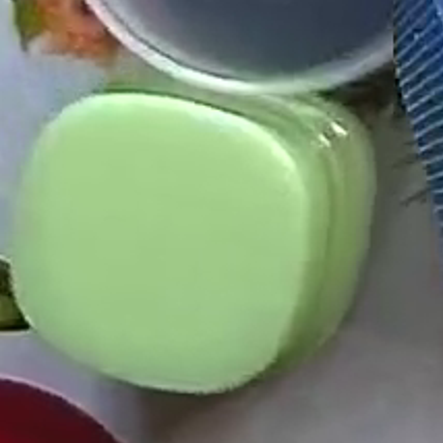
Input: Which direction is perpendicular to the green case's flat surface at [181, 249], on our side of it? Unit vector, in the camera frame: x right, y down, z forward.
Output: x=-0.27, y=0.15, z=-0.95
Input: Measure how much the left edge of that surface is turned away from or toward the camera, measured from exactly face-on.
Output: away from the camera by 17°
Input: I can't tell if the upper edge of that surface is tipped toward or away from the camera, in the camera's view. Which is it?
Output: toward the camera
